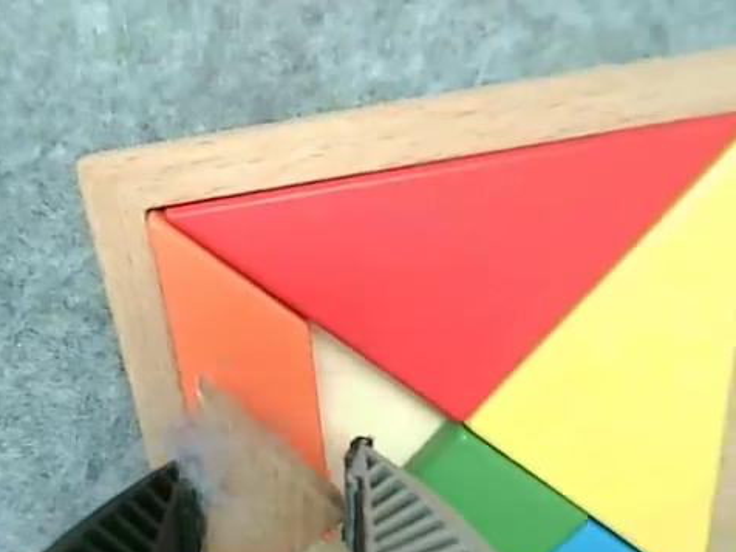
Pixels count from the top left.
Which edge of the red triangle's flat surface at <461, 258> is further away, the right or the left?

the right edge

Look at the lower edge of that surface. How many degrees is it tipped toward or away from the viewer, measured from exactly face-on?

away from the viewer by 15°

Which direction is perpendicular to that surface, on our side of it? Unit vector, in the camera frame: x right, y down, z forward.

x=0.16, y=0.26, z=-0.95

